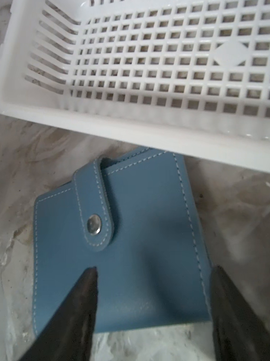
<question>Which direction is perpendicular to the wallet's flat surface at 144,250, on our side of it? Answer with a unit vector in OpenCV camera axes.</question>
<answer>[-0.51, -0.11, -0.85]</answer>
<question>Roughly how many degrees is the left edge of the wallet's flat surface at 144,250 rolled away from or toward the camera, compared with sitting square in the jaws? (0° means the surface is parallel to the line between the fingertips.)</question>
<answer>27° away</answer>
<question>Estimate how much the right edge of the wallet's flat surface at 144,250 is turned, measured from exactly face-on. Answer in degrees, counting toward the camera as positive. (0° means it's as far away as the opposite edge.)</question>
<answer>29</answer>
